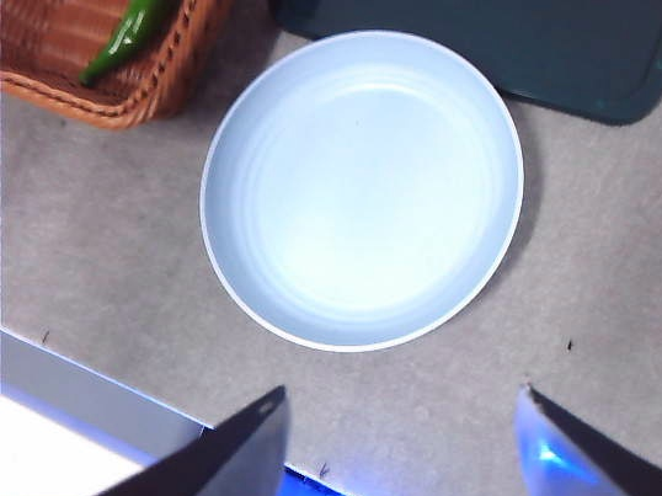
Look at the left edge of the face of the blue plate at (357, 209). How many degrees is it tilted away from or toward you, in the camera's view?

away by 16 deg

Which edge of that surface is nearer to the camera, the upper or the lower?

lower

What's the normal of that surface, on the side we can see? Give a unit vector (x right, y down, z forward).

[-0.31, -0.23, -0.92]

